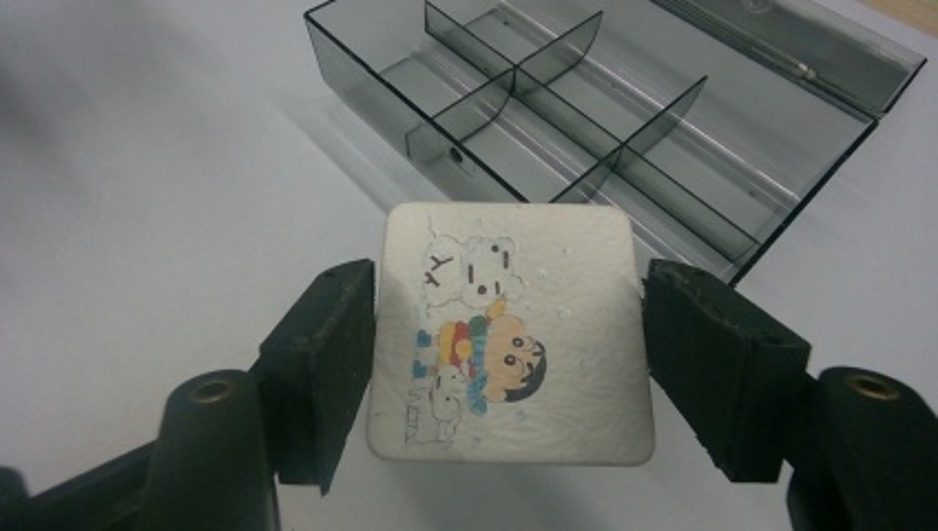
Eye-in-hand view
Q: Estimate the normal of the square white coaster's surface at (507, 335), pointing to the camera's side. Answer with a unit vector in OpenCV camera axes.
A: [0.01, -0.35, -0.94]
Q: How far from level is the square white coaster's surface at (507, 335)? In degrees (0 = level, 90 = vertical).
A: 8 degrees
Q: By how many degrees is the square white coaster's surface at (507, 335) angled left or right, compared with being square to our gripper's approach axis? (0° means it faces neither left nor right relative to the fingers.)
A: 0 degrees
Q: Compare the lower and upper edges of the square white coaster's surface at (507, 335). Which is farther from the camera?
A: upper
